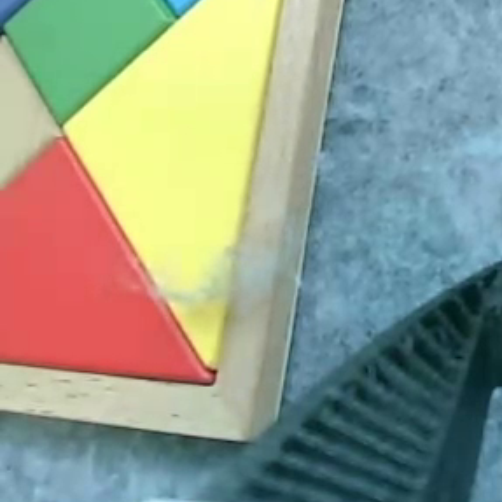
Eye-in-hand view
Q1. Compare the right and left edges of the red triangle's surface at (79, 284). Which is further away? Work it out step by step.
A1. Normal (right, down, forward): (-0.57, -0.13, -0.81)
Result: left

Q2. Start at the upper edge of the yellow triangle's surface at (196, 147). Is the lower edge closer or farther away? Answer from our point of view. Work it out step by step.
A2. Normal (right, down, forward): (-0.55, -0.14, -0.82)
Result: closer

